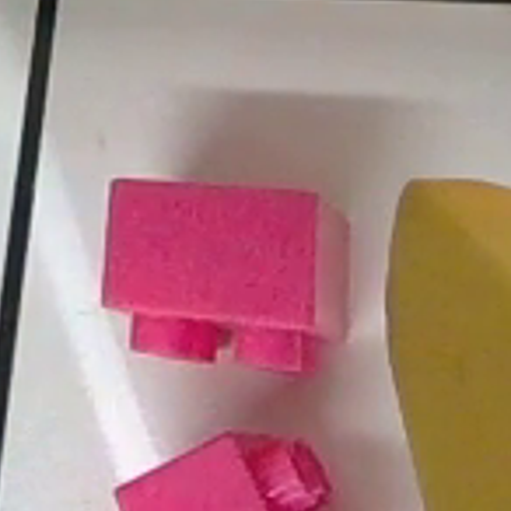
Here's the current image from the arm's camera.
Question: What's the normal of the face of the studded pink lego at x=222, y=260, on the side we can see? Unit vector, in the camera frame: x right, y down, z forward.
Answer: x=-0.19, y=-0.11, z=-0.98

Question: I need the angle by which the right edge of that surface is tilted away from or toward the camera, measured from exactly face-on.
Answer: 12 degrees toward the camera.

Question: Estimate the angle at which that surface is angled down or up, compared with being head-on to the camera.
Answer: 6 degrees up.

